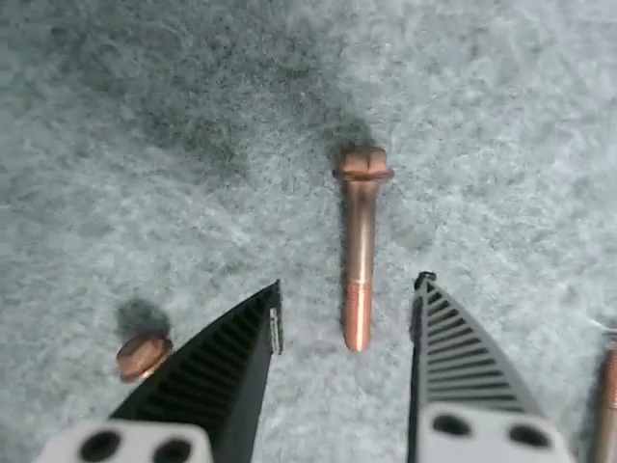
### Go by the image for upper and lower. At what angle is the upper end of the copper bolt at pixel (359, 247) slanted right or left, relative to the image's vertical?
Right by 2°.

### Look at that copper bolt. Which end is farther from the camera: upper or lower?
The lower end.

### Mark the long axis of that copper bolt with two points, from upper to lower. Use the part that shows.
(363, 146) and (355, 350)

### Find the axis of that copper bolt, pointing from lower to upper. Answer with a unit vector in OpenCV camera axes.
[0.01, -0.97, -0.24]

